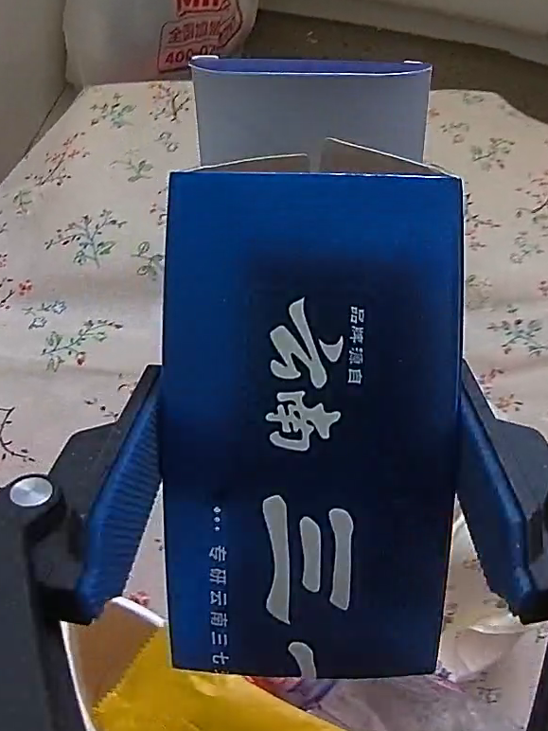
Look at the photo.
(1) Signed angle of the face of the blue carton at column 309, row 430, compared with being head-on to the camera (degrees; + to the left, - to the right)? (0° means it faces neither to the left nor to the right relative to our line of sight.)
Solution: 1
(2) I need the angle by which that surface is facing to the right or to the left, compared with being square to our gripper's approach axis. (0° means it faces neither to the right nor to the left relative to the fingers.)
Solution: To the left by 3 degrees.
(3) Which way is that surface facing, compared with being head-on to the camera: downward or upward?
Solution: Downward.
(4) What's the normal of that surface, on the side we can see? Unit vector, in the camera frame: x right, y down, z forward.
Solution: x=-0.09, y=0.11, z=-0.99
